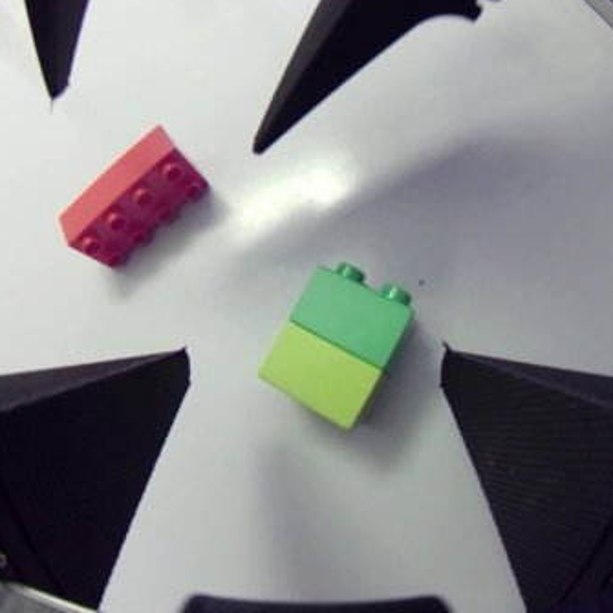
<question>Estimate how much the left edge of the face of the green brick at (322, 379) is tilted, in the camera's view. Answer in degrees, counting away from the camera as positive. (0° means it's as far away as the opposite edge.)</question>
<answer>12</answer>
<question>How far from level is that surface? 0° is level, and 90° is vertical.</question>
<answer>0 deg</answer>
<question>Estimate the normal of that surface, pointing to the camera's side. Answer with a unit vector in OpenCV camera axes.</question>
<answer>(-0.25, -0.22, -0.94)</answer>
